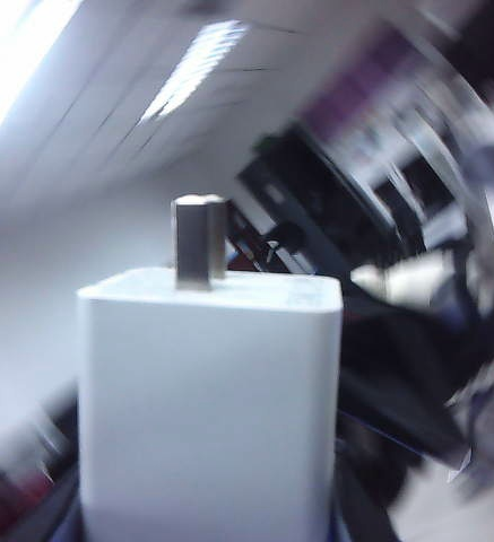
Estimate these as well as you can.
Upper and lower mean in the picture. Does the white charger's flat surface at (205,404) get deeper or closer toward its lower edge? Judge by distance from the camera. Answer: Deeper
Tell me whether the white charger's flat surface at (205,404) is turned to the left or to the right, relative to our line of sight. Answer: Left
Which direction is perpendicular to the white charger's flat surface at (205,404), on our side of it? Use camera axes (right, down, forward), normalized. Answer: (-0.12, 0.14, -0.98)
